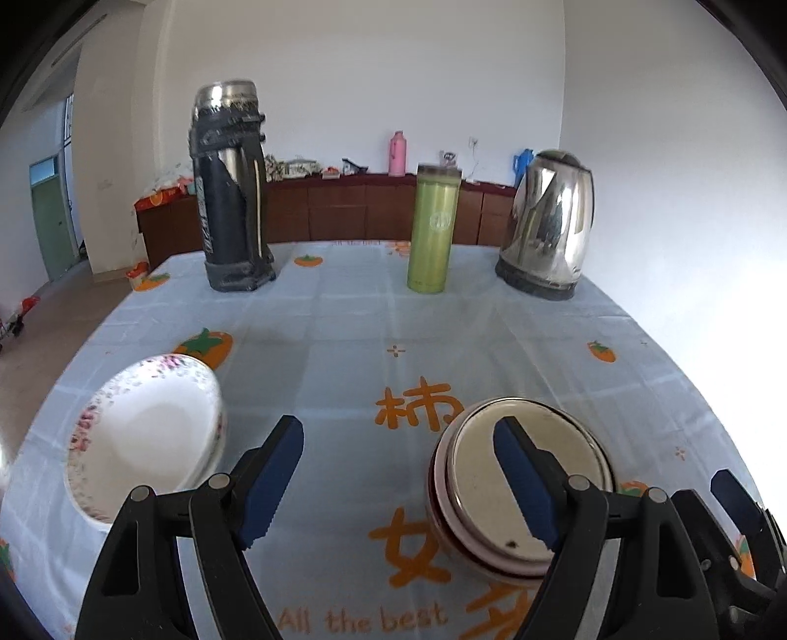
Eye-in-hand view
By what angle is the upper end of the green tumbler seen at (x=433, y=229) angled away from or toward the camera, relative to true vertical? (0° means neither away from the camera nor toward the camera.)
1° away

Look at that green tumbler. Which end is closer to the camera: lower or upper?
Upper

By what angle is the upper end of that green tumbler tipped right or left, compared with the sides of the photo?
8° right

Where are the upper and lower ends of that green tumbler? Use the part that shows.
(x=441, y=165) and (x=424, y=293)

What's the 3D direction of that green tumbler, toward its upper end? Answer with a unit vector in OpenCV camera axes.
[0.08, -0.85, -0.52]

